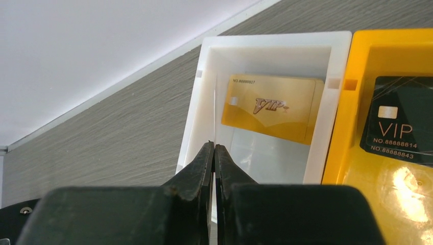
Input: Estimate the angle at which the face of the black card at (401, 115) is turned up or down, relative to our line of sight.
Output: 5 degrees up.
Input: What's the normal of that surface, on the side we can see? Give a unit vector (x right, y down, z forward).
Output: x=-0.54, y=-0.07, z=-0.84
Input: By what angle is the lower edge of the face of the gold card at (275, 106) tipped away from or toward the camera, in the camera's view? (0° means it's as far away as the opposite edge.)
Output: 7 degrees toward.
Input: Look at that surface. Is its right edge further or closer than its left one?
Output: Closer.
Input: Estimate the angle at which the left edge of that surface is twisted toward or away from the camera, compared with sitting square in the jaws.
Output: 32 degrees away.
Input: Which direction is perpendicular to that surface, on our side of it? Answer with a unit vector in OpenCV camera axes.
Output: x=-0.54, y=-0.06, z=-0.84
